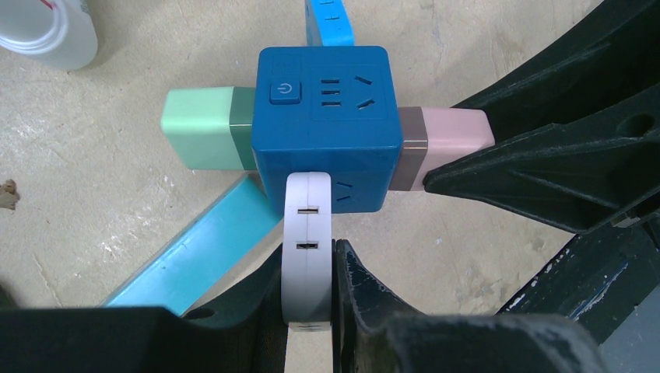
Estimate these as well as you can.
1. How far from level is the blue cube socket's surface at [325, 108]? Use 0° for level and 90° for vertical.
36°
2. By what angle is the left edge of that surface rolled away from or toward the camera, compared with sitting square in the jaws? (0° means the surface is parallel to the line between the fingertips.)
0°
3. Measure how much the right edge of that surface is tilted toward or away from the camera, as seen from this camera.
1° toward
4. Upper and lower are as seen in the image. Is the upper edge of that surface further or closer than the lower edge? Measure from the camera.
further
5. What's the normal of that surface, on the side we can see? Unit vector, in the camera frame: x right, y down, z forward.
(0.00, -0.47, -0.88)
